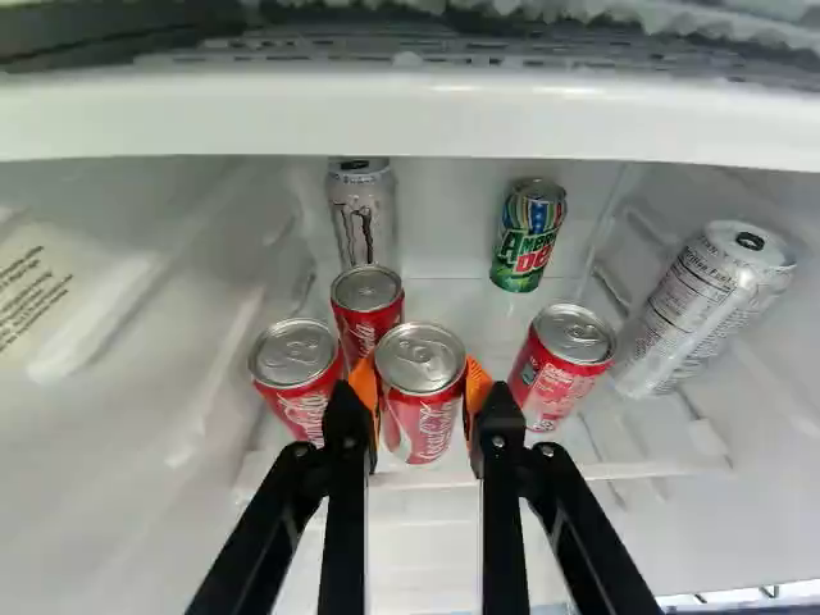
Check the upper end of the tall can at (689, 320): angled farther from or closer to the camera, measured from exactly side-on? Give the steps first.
Ends: upper (766, 229); lower (623, 394)
Axis, lower to upper (right, down, forward): (0.02, -0.75, -0.66)
Result: closer to the camera
